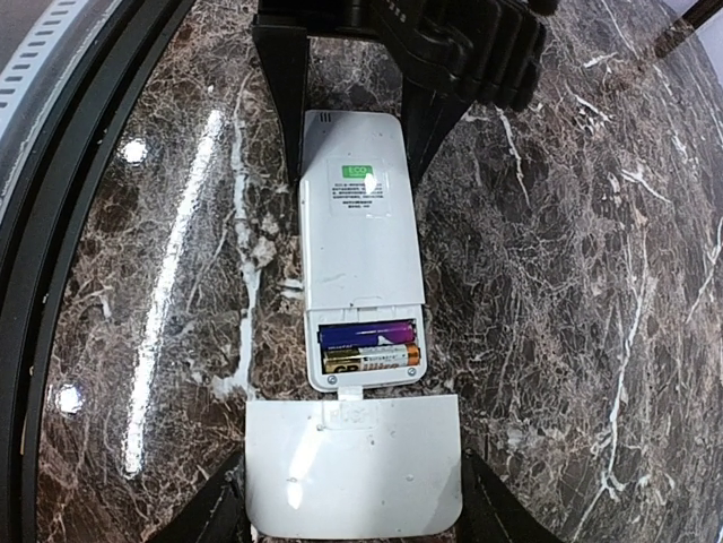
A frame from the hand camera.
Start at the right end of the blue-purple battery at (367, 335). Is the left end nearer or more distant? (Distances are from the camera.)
nearer

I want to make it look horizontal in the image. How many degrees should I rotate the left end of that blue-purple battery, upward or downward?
turn it up by 5 deg

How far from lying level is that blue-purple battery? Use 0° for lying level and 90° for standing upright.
1 deg

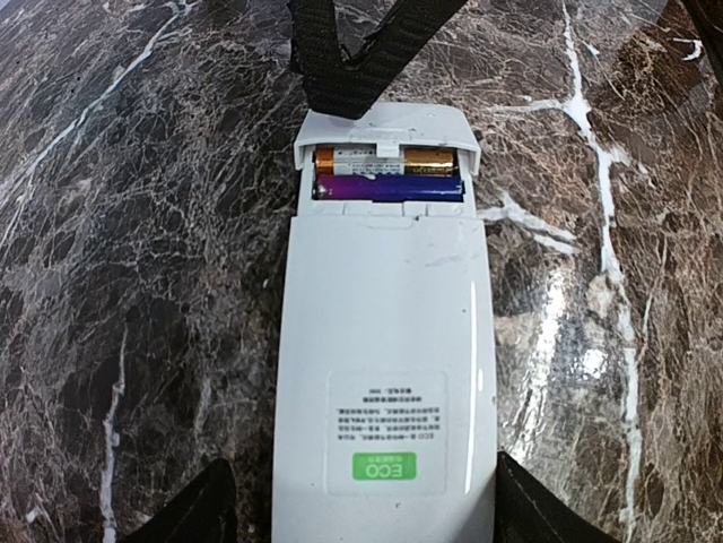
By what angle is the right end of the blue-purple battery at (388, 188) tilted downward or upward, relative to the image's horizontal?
down by 1 deg

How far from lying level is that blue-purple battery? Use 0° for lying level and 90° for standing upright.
1 deg

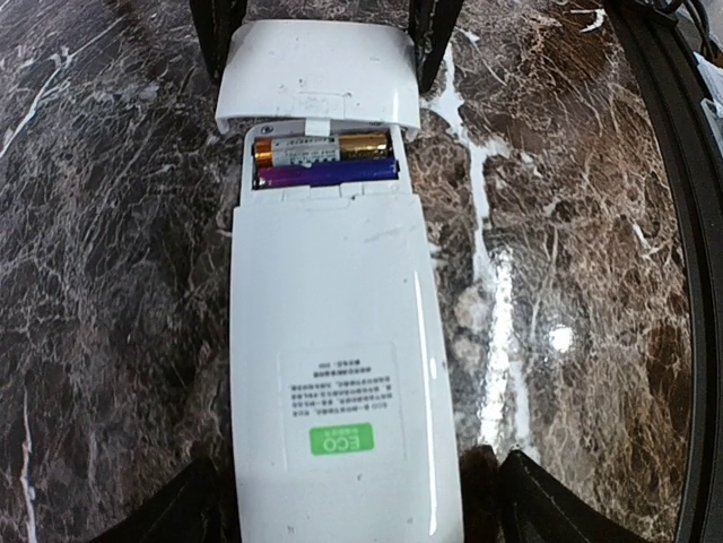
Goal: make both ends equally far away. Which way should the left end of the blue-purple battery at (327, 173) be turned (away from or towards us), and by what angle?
turn it away from us by 1 deg

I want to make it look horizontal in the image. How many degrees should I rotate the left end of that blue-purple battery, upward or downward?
turn it up by 6 deg

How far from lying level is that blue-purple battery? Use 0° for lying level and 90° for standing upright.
0 deg

